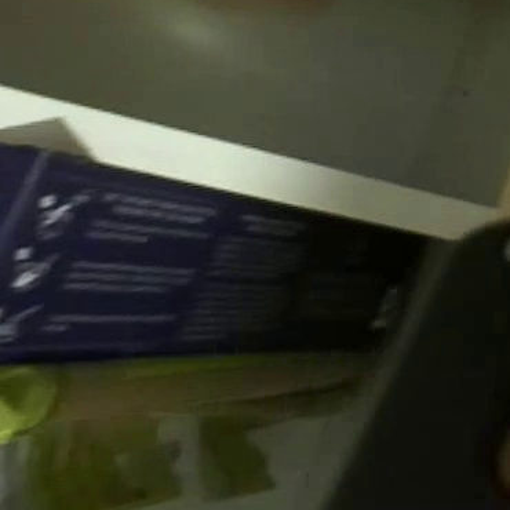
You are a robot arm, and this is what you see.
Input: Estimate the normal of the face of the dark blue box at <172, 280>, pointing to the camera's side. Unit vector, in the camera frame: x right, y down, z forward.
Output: [0.67, 0.38, -0.64]
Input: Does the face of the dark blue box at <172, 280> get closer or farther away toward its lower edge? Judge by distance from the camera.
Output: Farther away.
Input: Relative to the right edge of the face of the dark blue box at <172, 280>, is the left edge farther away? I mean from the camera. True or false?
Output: False.
